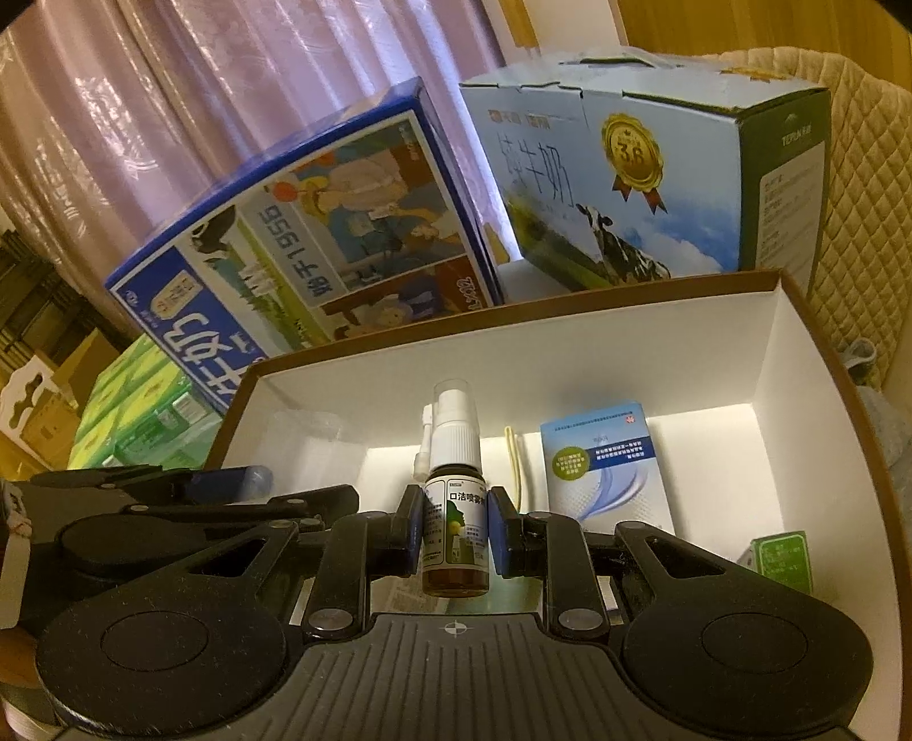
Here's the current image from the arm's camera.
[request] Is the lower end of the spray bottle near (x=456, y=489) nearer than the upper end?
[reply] yes
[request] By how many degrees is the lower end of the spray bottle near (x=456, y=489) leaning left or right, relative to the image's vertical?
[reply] right by 1 deg
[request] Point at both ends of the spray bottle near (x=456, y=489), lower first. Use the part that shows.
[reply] (x=458, y=597) and (x=454, y=380)
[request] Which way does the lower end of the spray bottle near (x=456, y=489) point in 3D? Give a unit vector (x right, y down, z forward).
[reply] (0.02, 0.71, -0.71)
